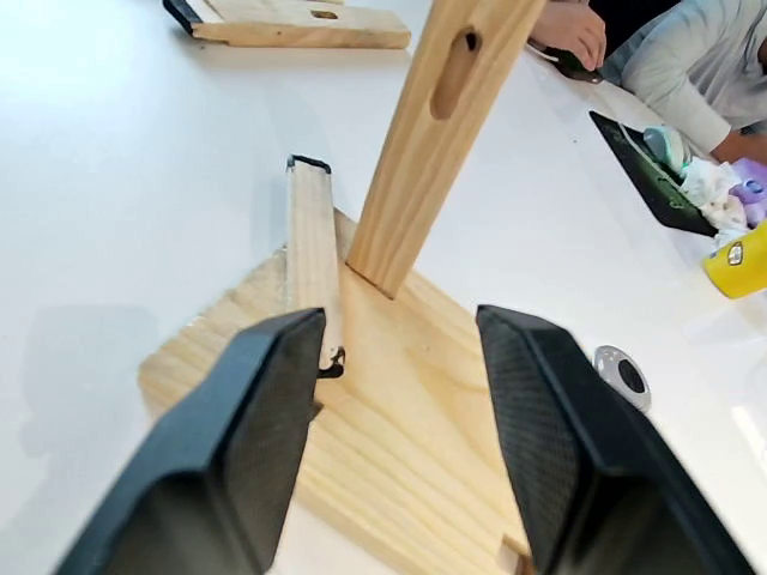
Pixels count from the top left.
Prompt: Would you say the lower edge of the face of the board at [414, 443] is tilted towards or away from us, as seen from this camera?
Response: towards

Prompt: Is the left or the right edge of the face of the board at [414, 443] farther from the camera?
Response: right

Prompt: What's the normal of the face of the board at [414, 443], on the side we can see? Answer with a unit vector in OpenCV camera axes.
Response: [0.41, -0.49, -0.77]

